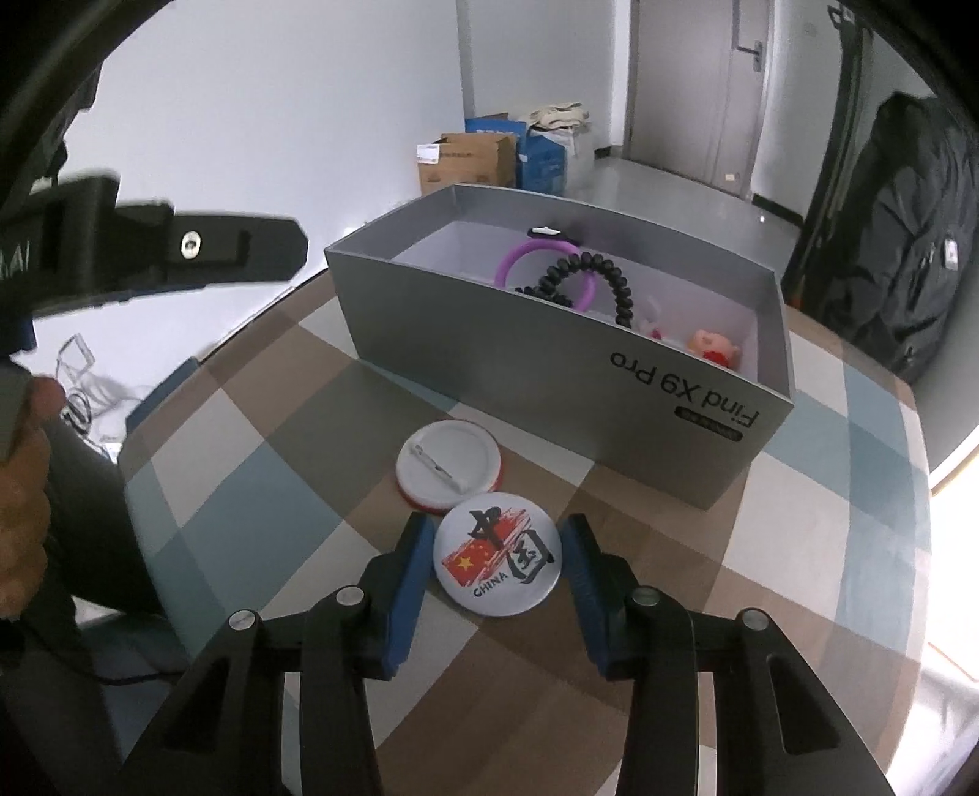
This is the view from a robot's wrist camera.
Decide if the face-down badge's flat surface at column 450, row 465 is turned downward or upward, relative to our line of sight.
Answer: upward
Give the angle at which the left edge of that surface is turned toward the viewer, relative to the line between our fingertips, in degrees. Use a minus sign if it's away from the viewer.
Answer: -2
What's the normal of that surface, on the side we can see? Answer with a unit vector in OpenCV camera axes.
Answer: (-0.05, -0.66, -0.75)
